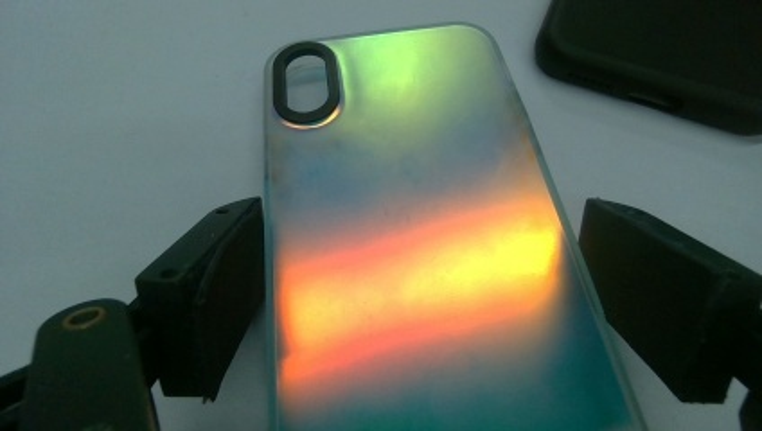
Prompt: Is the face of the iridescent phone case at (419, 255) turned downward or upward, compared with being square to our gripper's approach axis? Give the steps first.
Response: Normal (right, down, forward): x=-0.01, y=-0.42, z=-0.91
Fingers: x=0.00, y=-0.30, z=0.95
Result: Up

